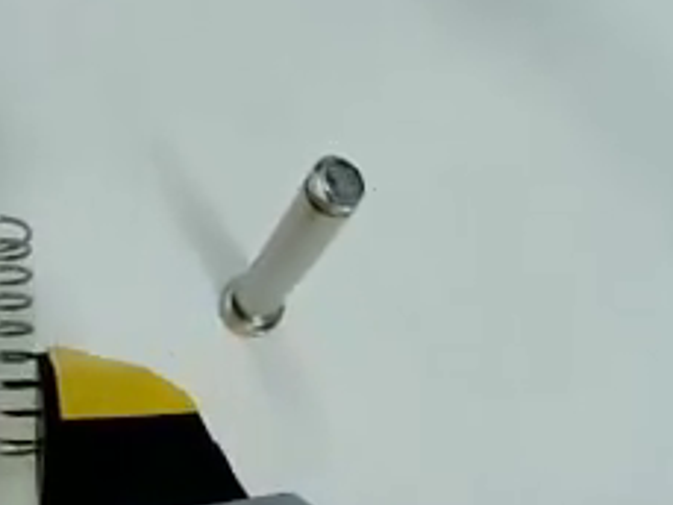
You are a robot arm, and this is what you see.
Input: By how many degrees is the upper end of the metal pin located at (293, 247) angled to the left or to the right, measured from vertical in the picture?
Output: 36° right.
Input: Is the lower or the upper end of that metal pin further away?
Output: Lower.
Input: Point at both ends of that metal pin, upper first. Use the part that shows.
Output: (351, 163) and (231, 328)
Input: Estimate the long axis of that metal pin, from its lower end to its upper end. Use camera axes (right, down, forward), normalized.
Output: x=0.39, y=-0.45, z=-0.80
